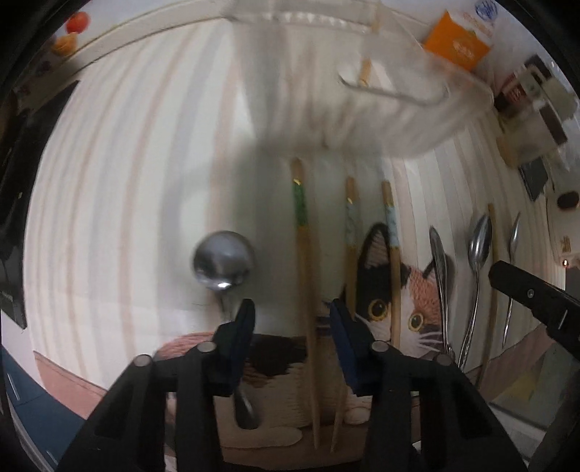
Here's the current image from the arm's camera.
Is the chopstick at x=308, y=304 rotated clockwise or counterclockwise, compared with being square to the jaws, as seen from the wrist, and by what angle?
Counterclockwise by 5 degrees.
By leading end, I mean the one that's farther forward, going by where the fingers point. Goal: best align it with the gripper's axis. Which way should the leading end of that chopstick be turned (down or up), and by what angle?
Turn it down by 68 degrees.
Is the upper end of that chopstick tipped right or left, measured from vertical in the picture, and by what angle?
Left by 4 degrees.
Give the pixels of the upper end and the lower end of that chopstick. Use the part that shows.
x=295, y=158 and x=316, y=448
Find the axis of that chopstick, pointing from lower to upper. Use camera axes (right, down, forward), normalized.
(-0.08, -0.98, 0.16)
